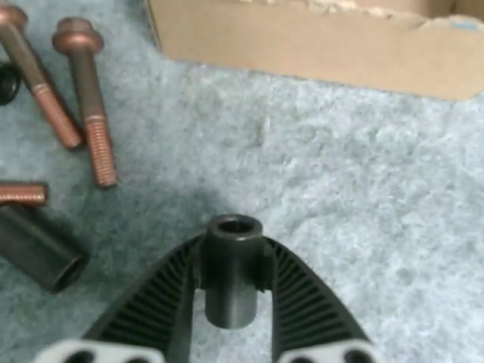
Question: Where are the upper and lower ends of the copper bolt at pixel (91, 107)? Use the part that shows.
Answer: (73, 17) and (108, 186)

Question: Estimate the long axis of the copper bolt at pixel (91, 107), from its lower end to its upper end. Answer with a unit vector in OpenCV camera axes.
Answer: (-0.26, -0.95, 0.16)

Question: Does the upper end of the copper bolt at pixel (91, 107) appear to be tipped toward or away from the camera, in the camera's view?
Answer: Away from the camera

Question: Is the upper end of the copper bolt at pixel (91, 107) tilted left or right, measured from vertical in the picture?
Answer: Left

